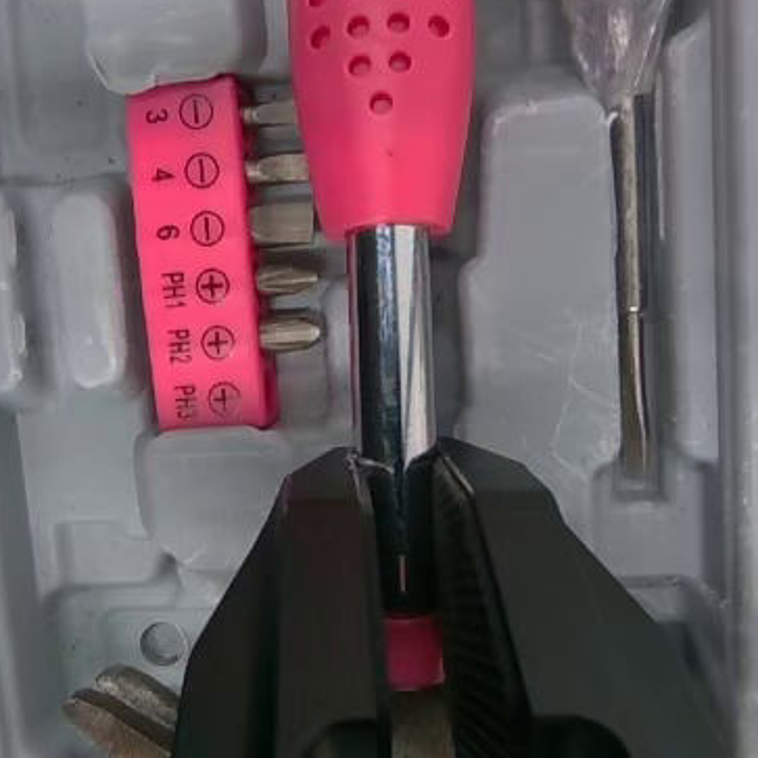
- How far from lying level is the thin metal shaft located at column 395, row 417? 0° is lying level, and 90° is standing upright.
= 4°
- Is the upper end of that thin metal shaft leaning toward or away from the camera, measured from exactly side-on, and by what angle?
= toward the camera by 3°
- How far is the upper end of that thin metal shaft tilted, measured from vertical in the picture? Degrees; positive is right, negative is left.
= -3
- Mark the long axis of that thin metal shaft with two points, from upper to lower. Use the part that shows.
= column 384, row 225 and column 406, row 611
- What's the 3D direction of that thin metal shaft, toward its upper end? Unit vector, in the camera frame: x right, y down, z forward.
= (-0.06, -1.00, 0.00)
